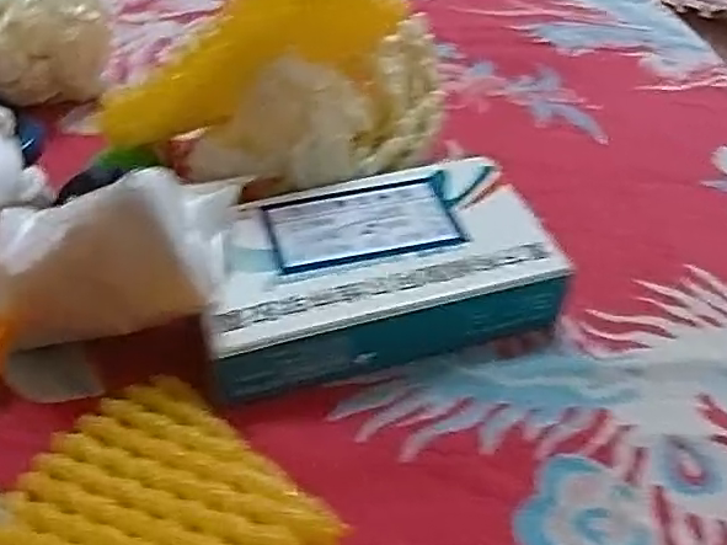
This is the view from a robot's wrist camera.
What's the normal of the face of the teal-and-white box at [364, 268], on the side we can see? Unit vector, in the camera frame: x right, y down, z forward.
x=0.02, y=-0.72, z=-0.69
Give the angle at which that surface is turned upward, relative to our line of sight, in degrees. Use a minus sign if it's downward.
47
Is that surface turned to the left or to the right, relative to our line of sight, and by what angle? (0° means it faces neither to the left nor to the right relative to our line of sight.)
2° to the right
